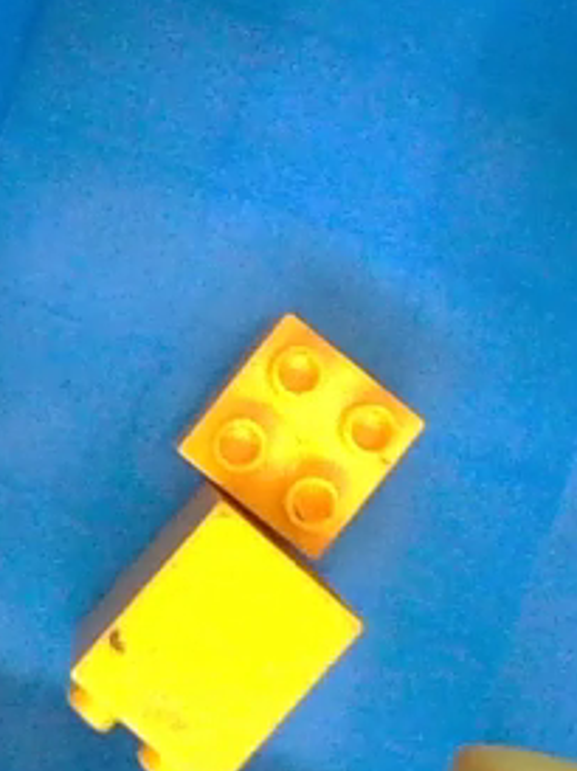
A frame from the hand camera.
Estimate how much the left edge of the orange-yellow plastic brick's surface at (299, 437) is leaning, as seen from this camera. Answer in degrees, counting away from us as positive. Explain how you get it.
Normal (right, down, forward): (0.12, -0.01, -0.99)
Result: -8
